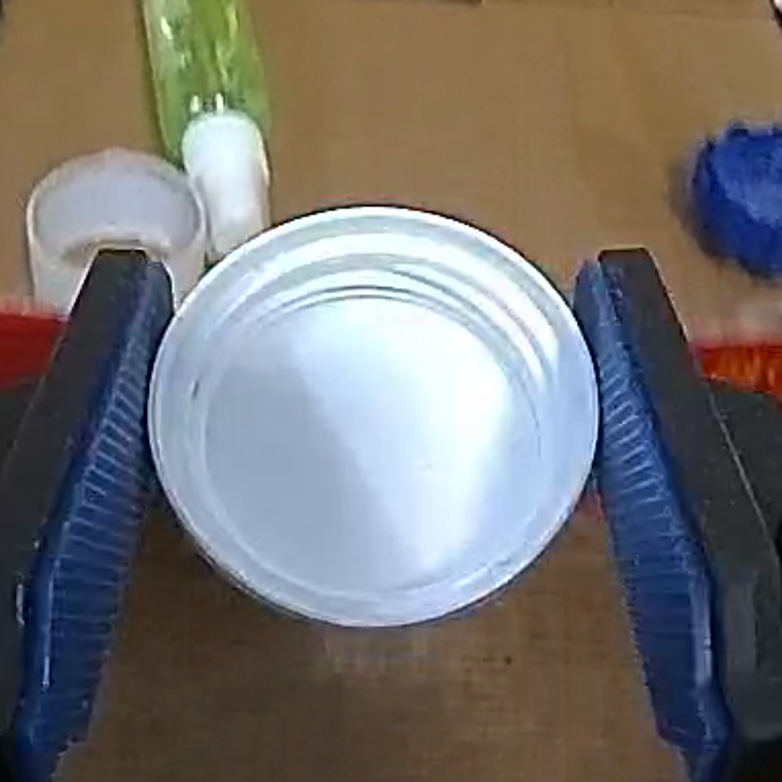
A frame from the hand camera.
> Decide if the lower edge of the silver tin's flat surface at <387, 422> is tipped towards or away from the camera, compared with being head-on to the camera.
towards
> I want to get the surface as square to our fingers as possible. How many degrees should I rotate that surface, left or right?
turn it right by 3°
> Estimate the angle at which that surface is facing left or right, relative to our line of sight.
left by 1°
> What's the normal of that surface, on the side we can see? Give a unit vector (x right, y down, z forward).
(-0.01, -0.18, -0.98)
